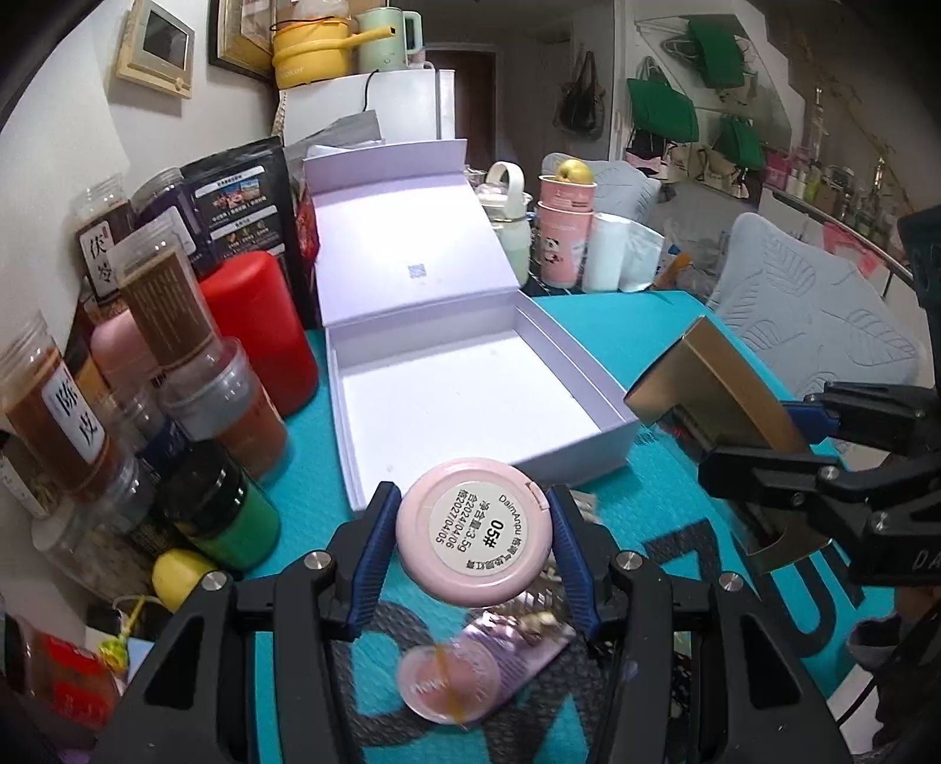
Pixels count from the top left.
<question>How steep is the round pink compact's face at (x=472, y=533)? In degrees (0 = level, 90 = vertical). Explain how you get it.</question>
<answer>Normal (right, down, forward): (0.05, -0.59, -0.81)
Up: (-0.01, -0.75, -0.66)
Result: 13°</answer>
